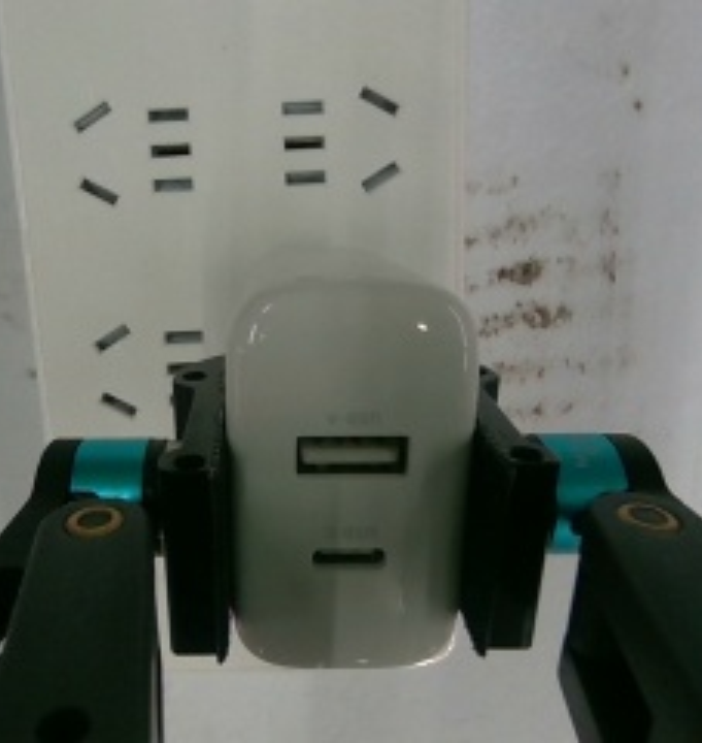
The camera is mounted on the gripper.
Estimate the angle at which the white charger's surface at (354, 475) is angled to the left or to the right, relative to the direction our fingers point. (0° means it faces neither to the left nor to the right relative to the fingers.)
1° to the left

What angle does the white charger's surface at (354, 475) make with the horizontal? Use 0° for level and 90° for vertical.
1°

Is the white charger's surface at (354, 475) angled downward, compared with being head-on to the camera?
yes

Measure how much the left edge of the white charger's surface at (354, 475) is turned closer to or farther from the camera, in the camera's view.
8° closer to the camera

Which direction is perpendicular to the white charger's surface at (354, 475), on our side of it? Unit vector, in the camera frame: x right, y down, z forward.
[0.13, 0.20, -0.97]

